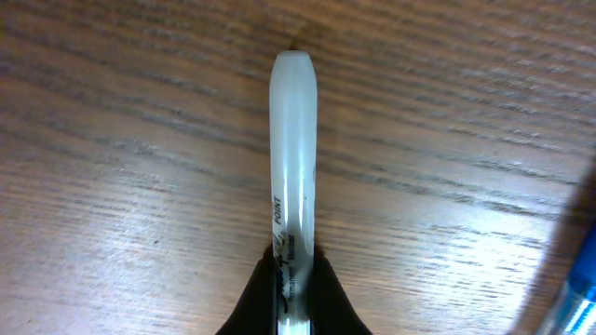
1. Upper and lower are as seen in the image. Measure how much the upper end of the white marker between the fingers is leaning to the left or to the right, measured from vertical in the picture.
0°
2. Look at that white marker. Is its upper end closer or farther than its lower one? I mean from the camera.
closer
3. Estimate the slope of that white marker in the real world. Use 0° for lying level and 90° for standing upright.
6°
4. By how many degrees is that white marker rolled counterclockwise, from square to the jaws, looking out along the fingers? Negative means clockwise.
0
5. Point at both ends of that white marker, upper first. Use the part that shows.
(x=293, y=51) and (x=292, y=334)
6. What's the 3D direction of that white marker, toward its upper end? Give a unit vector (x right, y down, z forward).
(0.01, -0.95, -0.31)
